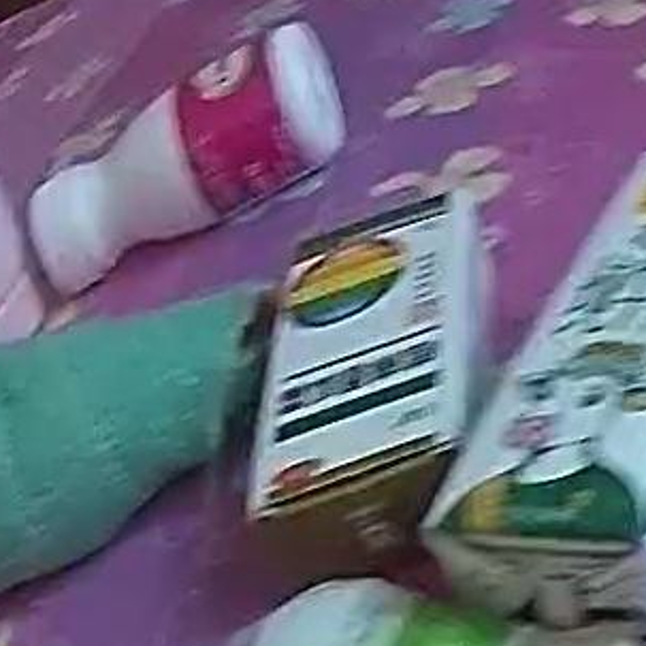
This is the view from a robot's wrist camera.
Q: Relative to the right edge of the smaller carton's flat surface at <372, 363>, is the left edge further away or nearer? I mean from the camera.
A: Further away
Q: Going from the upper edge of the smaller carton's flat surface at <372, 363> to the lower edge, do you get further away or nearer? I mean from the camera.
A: Nearer
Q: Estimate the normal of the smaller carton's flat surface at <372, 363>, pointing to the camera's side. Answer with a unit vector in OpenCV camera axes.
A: [-0.37, -0.78, -0.50]
